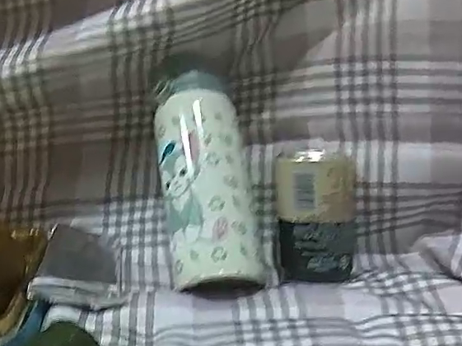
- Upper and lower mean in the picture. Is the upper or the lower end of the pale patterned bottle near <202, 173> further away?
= the upper end
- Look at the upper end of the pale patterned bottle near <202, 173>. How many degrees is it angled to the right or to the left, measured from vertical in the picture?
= to the left by 7 degrees
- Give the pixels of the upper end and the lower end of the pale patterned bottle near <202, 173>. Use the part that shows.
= <185, 57> and <216, 291>
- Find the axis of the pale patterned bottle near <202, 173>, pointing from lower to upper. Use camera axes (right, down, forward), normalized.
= (-0.11, -0.88, 0.46)
